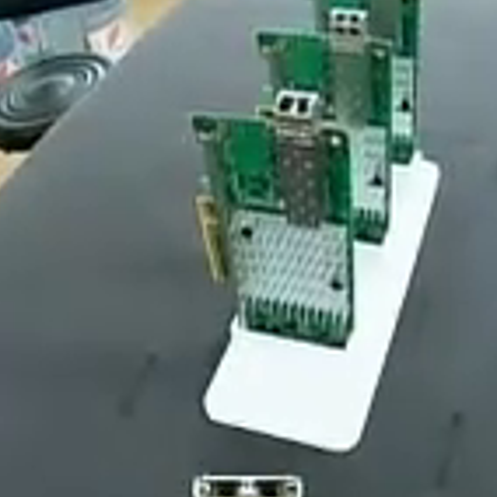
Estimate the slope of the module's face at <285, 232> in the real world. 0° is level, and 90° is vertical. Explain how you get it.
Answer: Normal (right, down, forward): x=-0.29, y=0.60, z=-0.75
Up: x=-0.11, y=-0.74, z=-0.67
Result: 85 degrees
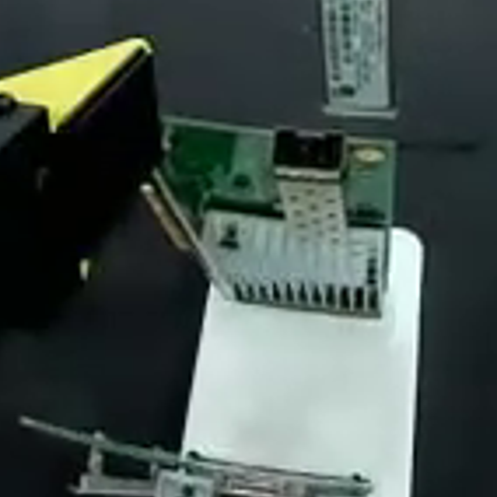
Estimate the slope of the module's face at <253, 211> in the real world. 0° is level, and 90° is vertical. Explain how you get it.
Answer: Normal (right, down, forward): x=-0.14, y=0.90, z=-0.41
Up: x=-0.14, y=-0.33, z=-0.93
Result: 84 degrees
